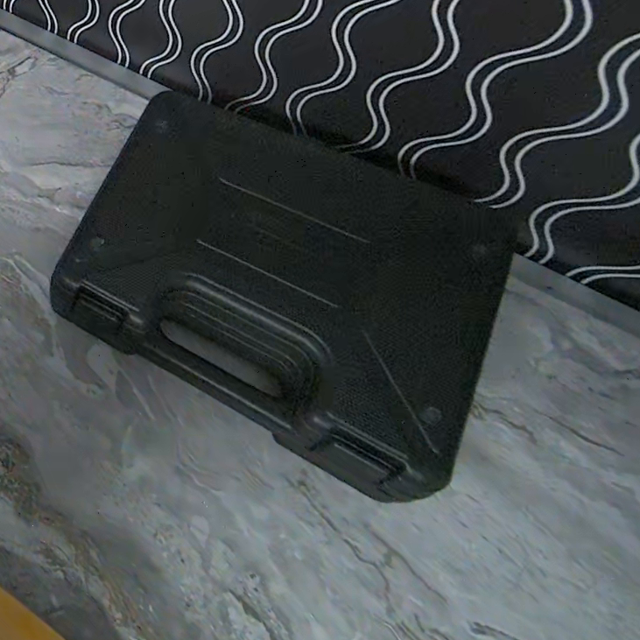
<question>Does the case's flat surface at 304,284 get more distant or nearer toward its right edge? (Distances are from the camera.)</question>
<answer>more distant</answer>
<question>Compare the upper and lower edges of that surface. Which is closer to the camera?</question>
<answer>the lower edge</answer>
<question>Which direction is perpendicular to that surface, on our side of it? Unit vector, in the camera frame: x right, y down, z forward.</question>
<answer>[0.36, -0.36, -0.86]</answer>
